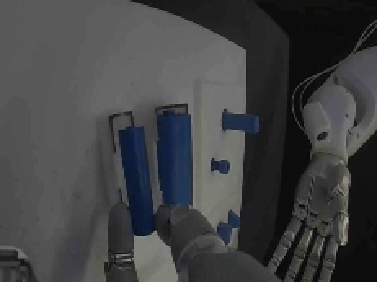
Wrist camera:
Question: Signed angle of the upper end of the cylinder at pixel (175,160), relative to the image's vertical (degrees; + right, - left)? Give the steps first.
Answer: Ends: upper (172,112); lower (177,207)
Result: -3

